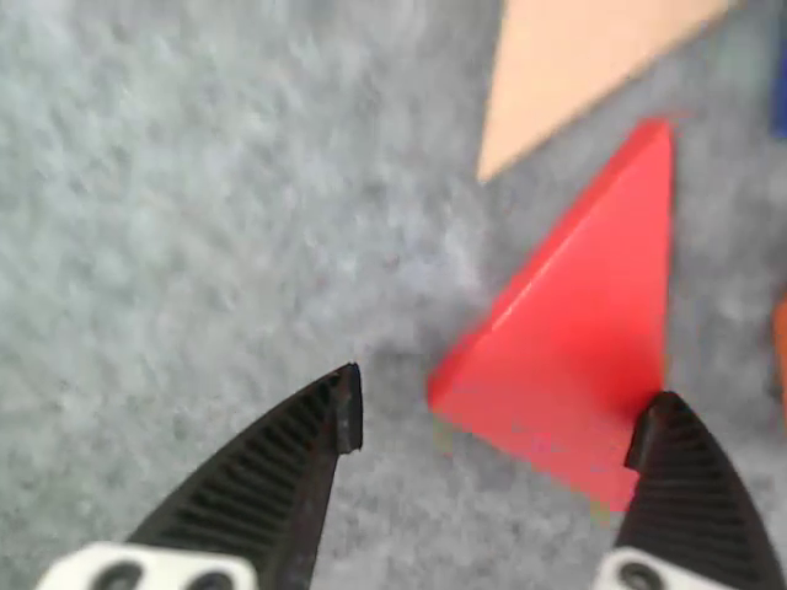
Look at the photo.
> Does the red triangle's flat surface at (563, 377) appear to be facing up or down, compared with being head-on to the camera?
down
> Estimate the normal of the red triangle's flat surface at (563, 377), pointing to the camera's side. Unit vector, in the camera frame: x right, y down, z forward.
x=-0.03, y=0.42, z=-0.91
